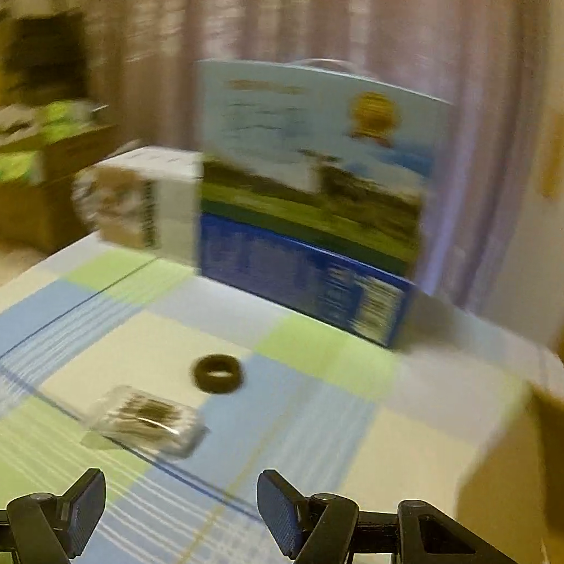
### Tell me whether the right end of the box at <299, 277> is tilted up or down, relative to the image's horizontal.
down

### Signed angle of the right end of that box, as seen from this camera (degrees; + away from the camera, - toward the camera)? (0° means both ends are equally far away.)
-15

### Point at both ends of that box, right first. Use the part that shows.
<402, 320> and <193, 240>

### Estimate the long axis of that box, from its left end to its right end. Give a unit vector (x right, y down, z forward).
(0.90, 0.34, -0.28)

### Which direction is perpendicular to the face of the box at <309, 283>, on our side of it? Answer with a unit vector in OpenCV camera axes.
(-0.40, 0.36, -0.85)

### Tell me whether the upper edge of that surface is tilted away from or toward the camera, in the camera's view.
toward the camera

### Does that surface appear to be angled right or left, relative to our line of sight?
left

